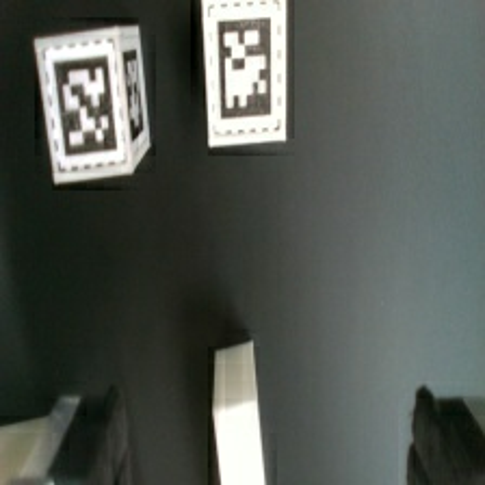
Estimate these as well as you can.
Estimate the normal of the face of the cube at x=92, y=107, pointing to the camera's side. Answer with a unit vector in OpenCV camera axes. x=0.04, y=0.33, z=-0.94
